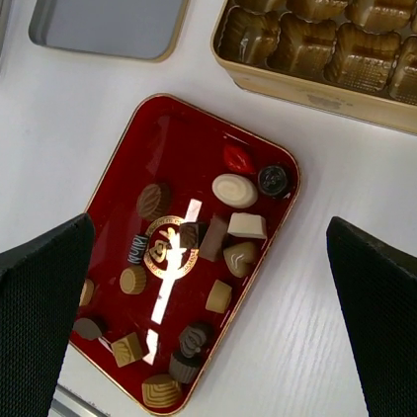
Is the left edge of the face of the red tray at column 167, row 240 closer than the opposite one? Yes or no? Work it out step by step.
Normal (right, down, forward): (-0.38, -0.07, -0.92)
Result: no

